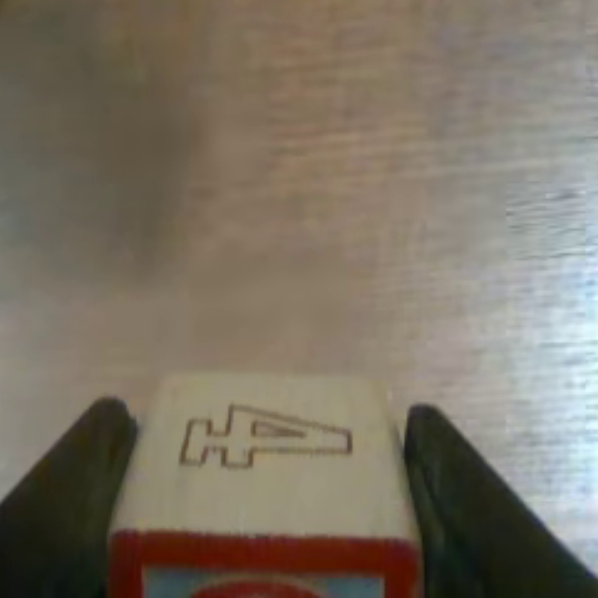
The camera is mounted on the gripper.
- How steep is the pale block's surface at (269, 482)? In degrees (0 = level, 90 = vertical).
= 89°
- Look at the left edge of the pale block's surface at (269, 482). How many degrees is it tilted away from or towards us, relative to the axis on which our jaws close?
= 1° towards
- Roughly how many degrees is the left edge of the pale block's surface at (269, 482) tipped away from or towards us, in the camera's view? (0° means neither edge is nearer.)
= 2° towards
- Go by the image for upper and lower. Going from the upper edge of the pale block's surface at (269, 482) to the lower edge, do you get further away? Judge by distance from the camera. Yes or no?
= no
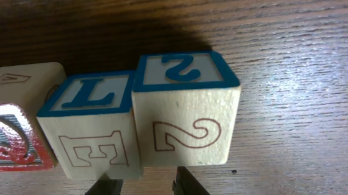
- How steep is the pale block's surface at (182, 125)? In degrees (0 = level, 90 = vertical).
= 0°
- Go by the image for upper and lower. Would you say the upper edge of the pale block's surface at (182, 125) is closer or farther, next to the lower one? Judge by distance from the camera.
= closer
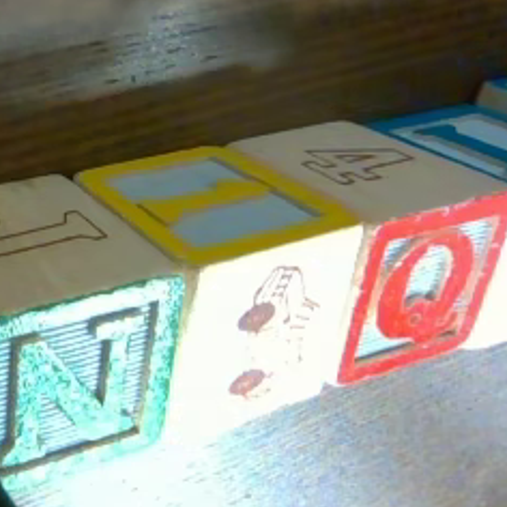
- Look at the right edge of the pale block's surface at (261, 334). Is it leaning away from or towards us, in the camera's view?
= away
